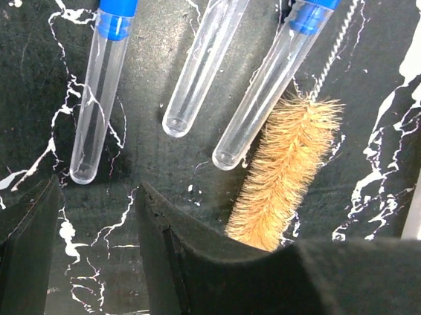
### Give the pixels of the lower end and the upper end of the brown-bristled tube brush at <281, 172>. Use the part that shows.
<249, 246> and <314, 94>

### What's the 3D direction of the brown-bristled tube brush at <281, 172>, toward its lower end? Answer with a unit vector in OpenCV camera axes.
(-0.23, 0.85, 0.47)

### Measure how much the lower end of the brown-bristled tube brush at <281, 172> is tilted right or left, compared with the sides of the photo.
23° left

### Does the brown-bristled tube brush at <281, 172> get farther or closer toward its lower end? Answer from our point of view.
Farther

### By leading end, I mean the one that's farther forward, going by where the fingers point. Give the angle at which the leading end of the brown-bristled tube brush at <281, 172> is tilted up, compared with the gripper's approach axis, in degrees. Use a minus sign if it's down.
70

